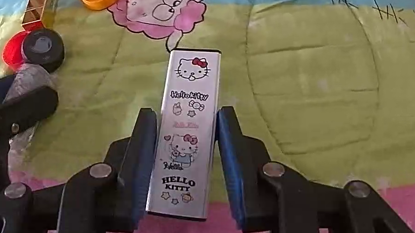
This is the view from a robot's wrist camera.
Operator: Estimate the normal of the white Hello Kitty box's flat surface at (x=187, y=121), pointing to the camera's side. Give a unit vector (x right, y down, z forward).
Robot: [-0.02, -0.32, -0.95]
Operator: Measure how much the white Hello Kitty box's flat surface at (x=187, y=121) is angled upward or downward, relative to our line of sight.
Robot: up by 18 degrees
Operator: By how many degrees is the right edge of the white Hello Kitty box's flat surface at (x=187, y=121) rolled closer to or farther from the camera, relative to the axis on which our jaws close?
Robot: closer by 5 degrees
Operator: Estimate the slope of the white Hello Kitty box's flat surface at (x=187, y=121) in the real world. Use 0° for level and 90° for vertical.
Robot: 4 degrees
